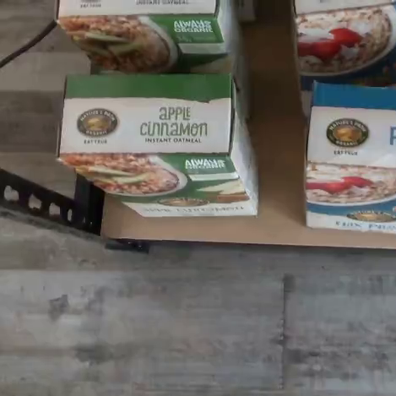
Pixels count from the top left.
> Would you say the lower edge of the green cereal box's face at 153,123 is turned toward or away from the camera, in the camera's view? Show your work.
Normal (right, down, forward): x=-0.20, y=-0.26, z=-0.95
Result: toward
